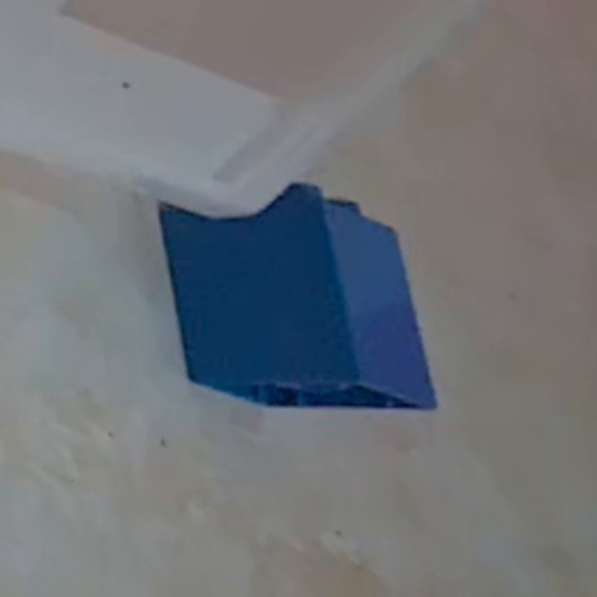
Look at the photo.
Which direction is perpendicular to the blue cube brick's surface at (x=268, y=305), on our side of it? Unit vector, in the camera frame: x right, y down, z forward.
(-0.40, -0.11, -0.91)

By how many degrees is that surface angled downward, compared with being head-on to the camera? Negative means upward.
-7

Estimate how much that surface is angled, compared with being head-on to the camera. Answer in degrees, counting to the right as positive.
-24

